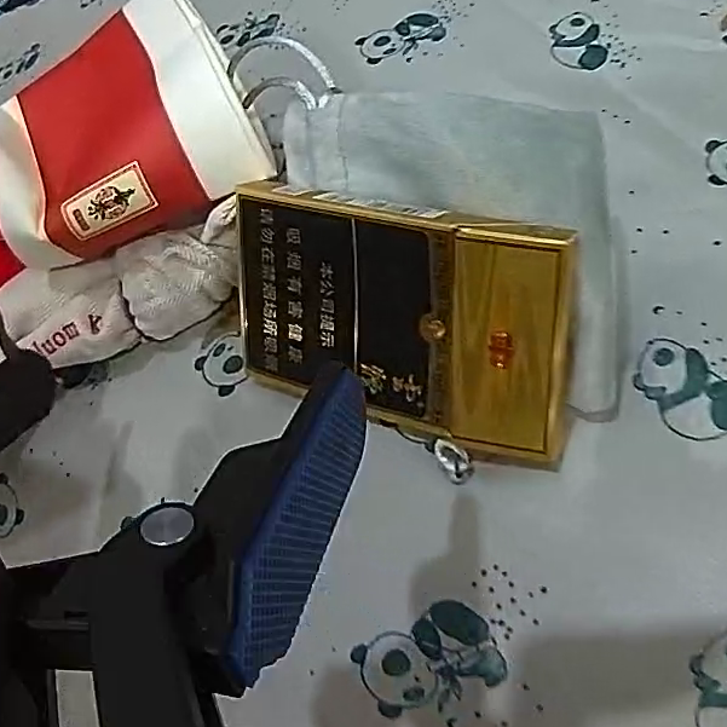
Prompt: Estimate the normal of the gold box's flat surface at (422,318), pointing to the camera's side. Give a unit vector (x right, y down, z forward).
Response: x=-0.54, y=0.35, z=-0.76

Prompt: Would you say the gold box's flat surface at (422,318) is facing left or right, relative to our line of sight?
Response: left

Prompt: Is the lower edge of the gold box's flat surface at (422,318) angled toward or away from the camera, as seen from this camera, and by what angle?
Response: away by 20 degrees

